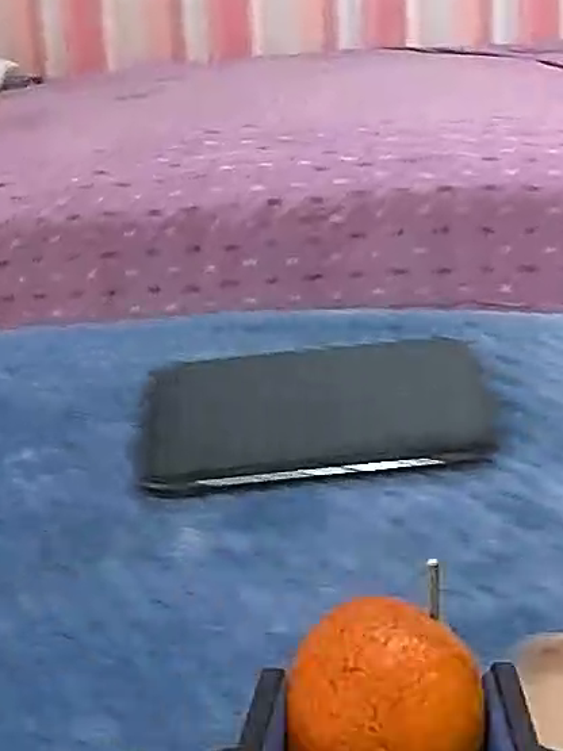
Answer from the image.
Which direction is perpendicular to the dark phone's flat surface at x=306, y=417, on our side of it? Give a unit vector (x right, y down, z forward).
x=-0.09, y=-0.78, z=-0.62
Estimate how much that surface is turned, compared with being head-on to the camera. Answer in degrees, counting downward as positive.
-49
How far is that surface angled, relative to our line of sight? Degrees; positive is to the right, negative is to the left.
-7
